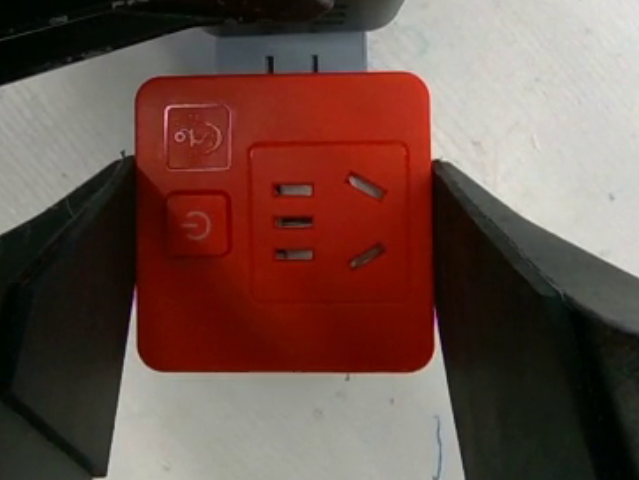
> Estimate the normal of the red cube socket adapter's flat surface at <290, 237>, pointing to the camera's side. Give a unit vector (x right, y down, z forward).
x=0.01, y=0.06, z=-1.00
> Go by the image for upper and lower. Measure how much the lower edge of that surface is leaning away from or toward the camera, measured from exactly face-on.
Away from the camera by 3°.
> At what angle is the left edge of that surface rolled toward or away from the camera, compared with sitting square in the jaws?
Away from the camera by 2°.
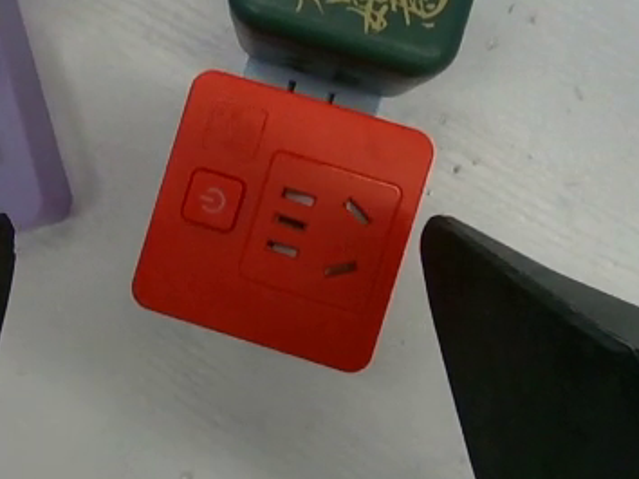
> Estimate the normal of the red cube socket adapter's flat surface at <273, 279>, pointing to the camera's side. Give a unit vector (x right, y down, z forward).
x=0.09, y=0.11, z=-0.99
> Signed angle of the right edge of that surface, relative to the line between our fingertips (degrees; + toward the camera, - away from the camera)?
2
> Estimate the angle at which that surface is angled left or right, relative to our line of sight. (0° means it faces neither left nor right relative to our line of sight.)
Right by 1°.
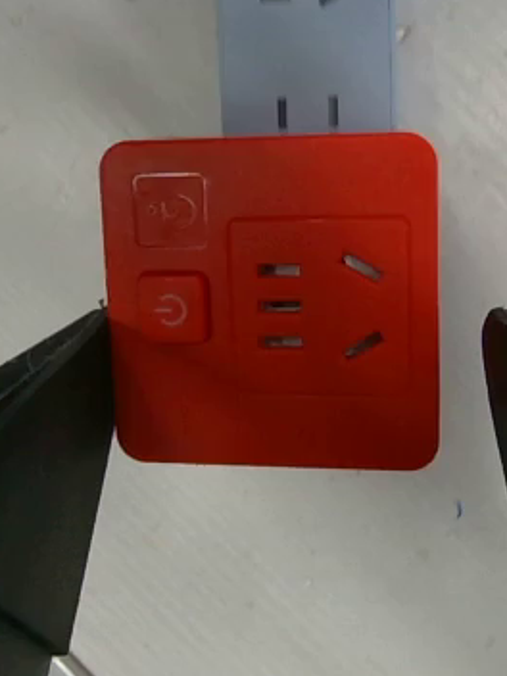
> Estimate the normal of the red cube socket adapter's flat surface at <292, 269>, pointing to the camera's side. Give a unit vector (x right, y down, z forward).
x=-0.20, y=0.24, z=-0.95
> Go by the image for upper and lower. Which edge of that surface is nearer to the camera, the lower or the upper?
The upper edge.
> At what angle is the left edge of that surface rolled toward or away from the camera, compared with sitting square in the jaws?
Away from the camera by 7°.
